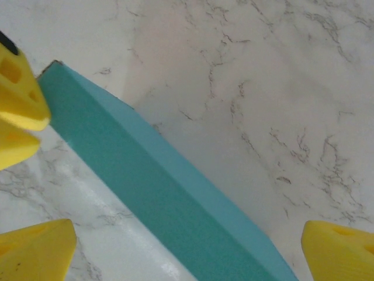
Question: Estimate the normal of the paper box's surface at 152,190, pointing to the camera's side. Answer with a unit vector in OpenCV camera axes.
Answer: x=-0.07, y=-0.02, z=-1.00

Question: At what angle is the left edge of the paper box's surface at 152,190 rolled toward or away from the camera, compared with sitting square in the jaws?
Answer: away from the camera by 3°

